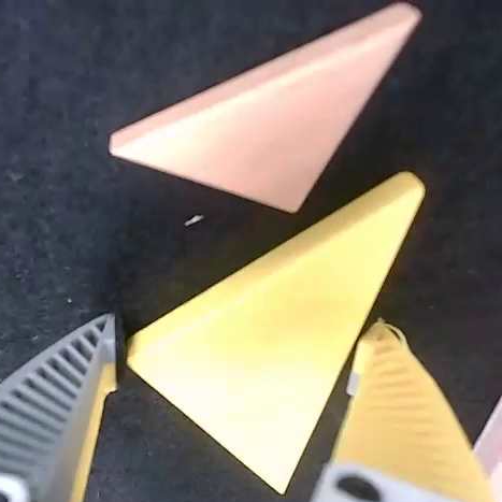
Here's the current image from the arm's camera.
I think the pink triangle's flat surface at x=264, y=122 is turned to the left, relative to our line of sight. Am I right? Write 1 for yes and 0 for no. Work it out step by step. Normal (right, down, forward): (0.20, 0.60, -0.77)
Result: 0
